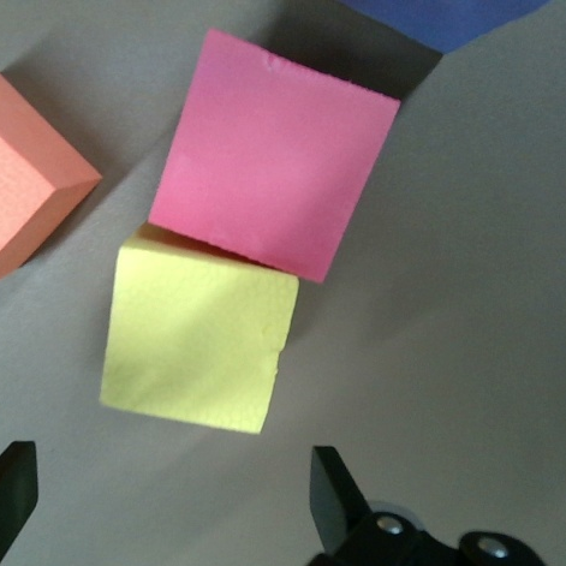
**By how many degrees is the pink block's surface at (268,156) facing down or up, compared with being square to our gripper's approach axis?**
13 degrees down.

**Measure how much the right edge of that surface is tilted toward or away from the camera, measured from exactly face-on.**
6 degrees away from the camera.

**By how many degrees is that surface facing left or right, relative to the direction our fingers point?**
2 degrees left.

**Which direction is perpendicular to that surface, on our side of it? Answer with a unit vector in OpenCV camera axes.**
[0.12, 0.29, -0.95]

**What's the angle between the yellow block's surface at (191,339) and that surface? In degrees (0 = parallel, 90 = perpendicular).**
3 degrees.

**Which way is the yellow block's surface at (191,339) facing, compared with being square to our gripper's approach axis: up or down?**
Down.

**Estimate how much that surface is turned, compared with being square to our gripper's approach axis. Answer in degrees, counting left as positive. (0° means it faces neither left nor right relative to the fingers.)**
0

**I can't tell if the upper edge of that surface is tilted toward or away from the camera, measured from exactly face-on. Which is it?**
Toward the camera.

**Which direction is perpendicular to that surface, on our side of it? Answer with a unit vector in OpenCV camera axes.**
[0.16, 0.26, -0.95]

